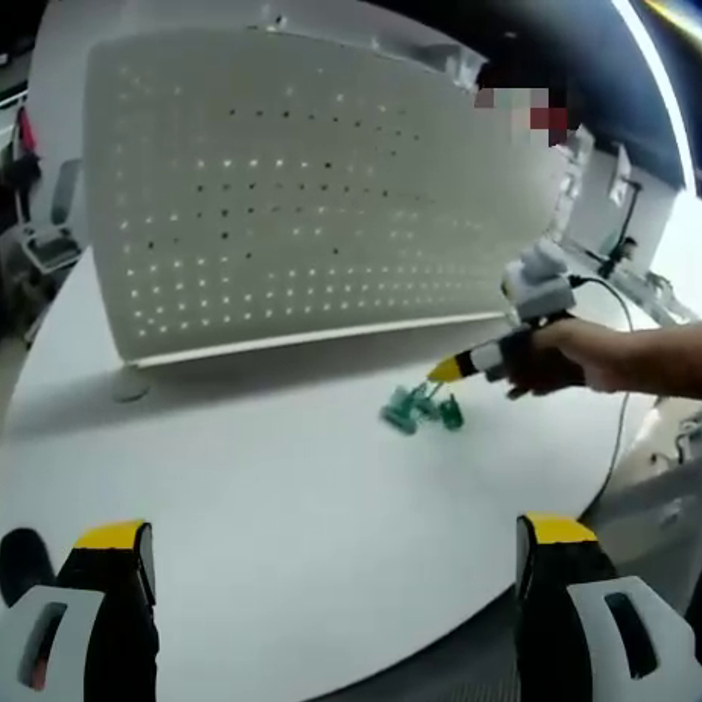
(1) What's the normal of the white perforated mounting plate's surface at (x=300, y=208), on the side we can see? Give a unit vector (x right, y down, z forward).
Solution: x=0.44, y=0.61, z=-0.66
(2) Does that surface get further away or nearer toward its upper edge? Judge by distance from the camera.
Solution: nearer
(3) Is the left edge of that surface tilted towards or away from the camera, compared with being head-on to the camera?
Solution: towards
